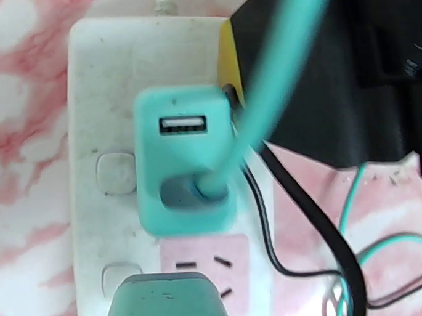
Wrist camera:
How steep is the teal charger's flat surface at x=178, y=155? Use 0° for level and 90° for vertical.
16 degrees
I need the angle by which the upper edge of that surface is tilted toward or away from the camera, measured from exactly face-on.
5 degrees toward
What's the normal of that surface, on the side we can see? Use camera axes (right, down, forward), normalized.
x=-0.04, y=0.09, z=-1.00
